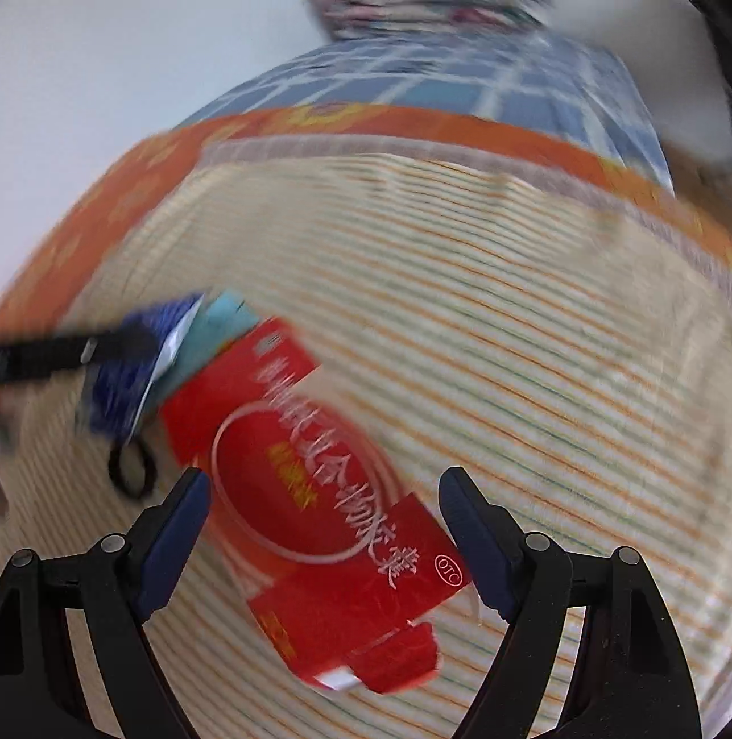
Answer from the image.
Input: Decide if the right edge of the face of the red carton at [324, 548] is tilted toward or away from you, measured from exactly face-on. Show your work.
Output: Normal (right, down, forward): [-0.12, -0.35, -0.93]
Result: Toward.
